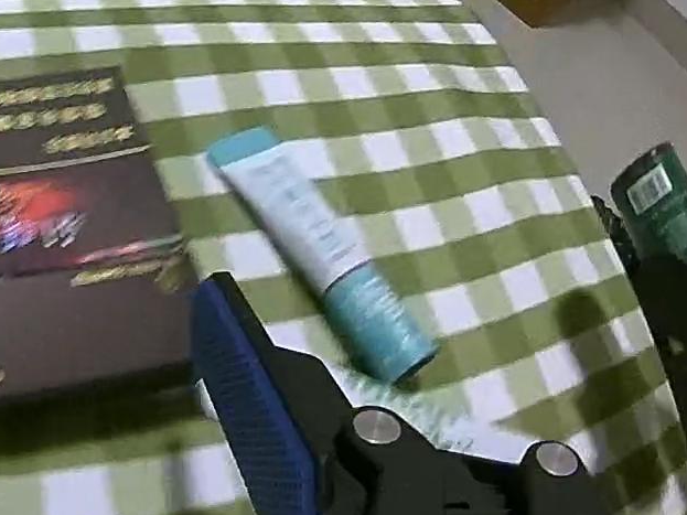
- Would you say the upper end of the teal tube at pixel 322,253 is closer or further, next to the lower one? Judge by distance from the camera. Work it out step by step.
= Ends: upper 231,128; lower 407,379
Axis, lower to upper (right, down, forward): x=-0.54, y=-0.72, z=0.43
Result: Further.
